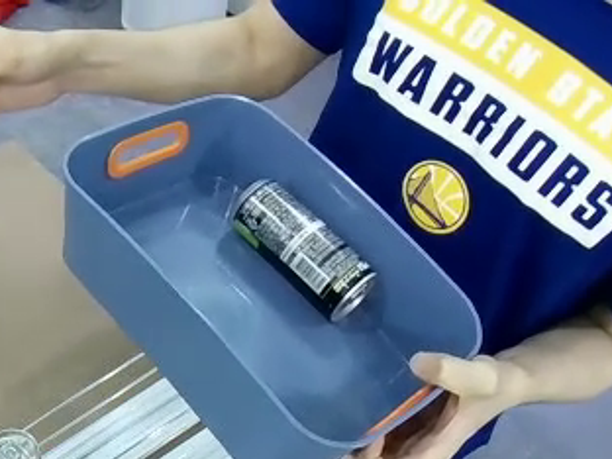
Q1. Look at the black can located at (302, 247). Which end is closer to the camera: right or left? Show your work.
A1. Ends: right (360, 304); left (242, 193)
Axis, left to right (right, down, forward): x=0.70, y=0.65, z=-0.31
Result: right

